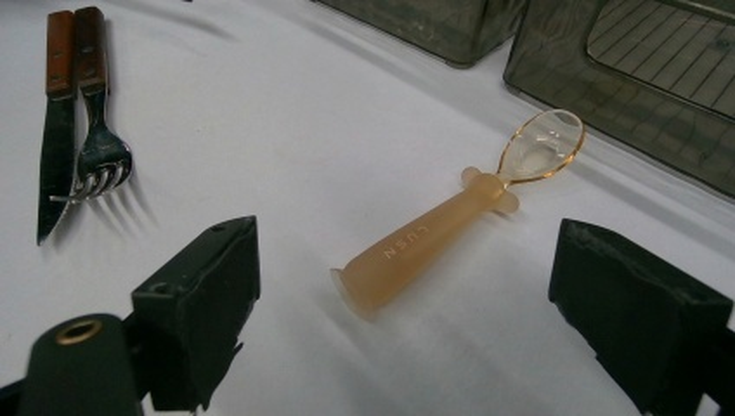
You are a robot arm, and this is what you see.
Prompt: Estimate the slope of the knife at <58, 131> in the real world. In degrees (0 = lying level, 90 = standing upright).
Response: 2°

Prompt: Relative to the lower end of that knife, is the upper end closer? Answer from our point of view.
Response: No

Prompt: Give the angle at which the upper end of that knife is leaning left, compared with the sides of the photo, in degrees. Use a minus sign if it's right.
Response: -2

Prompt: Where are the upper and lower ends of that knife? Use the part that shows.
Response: <62, 9> and <53, 245>

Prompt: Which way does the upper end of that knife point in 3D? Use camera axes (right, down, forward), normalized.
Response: [-0.42, -0.74, 0.53]

